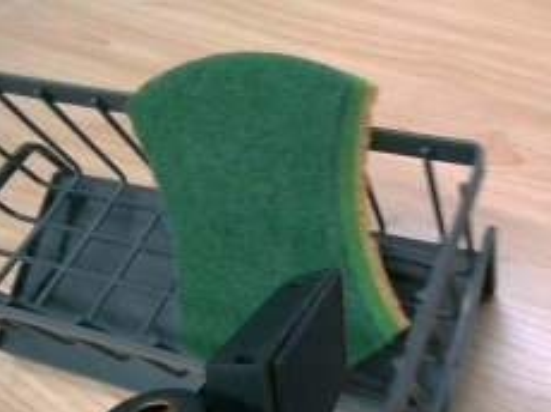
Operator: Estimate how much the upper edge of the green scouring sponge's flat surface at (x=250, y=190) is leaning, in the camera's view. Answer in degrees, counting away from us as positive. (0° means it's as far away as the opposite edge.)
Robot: -3
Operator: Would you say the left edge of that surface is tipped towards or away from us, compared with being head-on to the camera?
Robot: away
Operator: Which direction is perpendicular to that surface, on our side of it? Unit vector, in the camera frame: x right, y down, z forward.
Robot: [-0.52, 0.07, -0.85]
